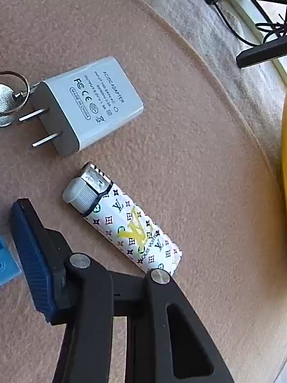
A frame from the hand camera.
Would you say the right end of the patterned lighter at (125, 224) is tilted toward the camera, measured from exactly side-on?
No.

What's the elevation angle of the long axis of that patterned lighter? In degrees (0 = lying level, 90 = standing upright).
1 deg.

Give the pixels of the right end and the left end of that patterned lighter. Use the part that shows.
(175, 272) and (73, 177)

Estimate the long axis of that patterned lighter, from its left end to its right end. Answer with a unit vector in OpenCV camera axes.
x=0.67, y=0.61, z=0.43

